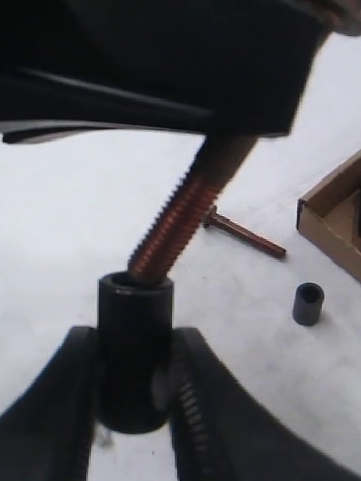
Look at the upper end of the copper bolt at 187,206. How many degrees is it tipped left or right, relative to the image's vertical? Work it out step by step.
Ends: upper 238,126; lower 139,283
Result: Right by 32°

